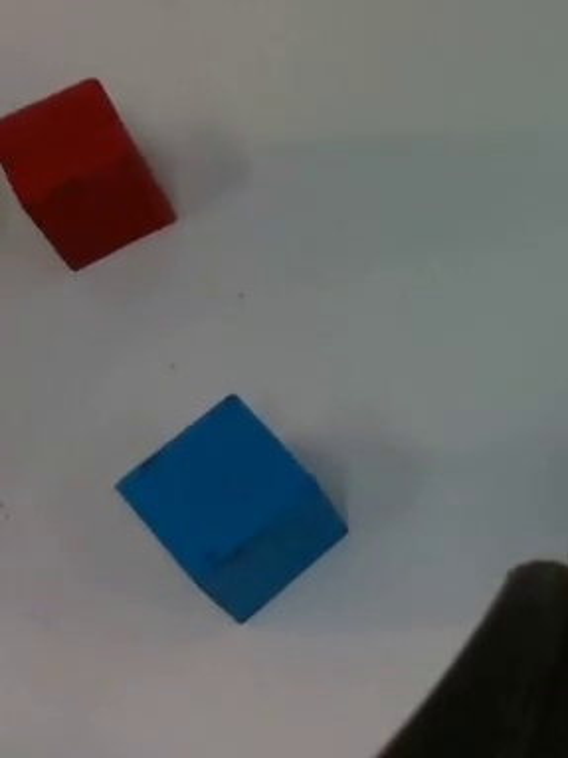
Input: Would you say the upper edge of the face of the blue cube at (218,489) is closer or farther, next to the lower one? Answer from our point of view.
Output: farther
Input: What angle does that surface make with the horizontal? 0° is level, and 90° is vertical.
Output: 1 degree
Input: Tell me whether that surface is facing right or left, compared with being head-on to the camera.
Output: left
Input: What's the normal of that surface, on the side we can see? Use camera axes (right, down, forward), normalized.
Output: [-0.27, -0.46, -0.85]
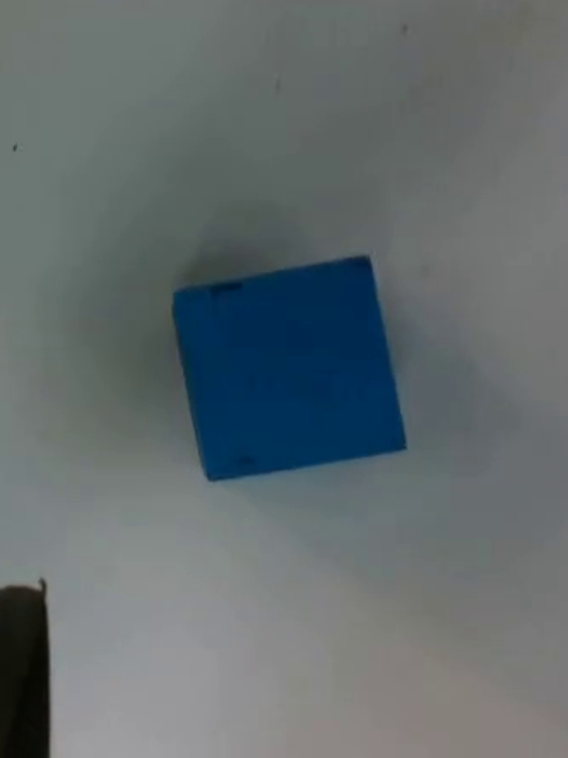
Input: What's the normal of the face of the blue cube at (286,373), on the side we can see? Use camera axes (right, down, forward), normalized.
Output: [0.11, -0.03, -0.99]
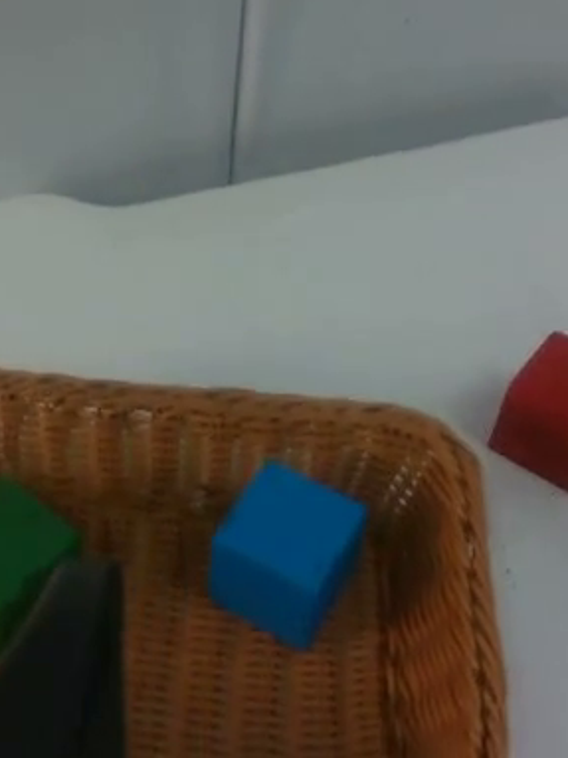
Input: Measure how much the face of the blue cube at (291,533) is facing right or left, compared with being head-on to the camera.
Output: right by 6 degrees
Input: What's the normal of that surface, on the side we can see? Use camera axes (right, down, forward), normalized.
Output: [0.08, -0.65, -0.76]
